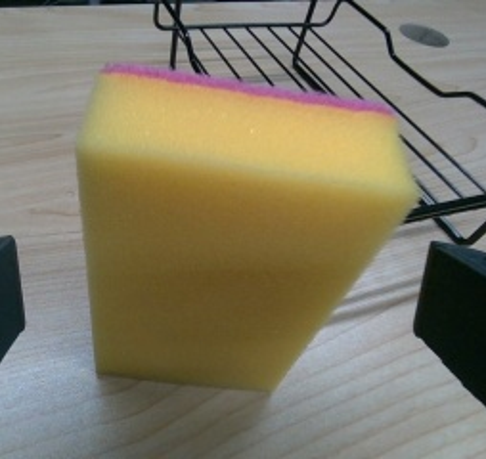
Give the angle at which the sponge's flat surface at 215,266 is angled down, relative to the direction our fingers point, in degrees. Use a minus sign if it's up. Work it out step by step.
Normal (right, down, forward): (0.03, 0.74, -0.67)
Fingers: (-0.15, -0.30, 0.94)
Result: 31

